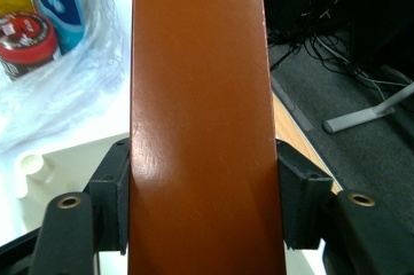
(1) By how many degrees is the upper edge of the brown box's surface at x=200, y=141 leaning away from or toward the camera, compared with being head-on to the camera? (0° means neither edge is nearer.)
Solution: 8 degrees away
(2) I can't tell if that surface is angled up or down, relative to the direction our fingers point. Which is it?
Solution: Up
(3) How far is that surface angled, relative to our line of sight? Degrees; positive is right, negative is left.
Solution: 7
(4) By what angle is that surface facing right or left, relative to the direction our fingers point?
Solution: 1 degree right
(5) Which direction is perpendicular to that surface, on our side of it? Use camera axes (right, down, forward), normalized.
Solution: (0.15, -0.15, -0.98)
